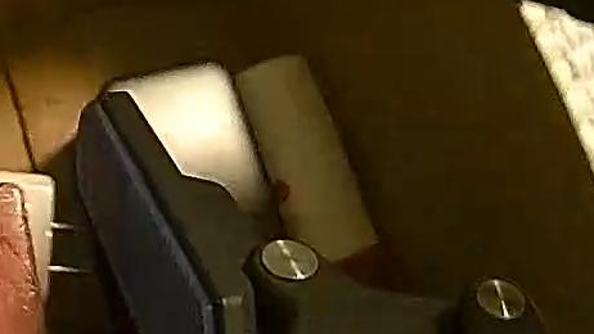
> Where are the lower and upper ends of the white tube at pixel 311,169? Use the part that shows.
357,280 and 259,59
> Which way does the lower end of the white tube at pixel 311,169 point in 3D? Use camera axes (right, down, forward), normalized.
[0.43, 0.89, -0.17]
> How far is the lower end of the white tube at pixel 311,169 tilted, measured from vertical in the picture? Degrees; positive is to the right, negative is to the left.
24
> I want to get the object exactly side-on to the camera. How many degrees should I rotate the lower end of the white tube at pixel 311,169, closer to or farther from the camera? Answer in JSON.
{"turn": "farther", "degrees": 9}
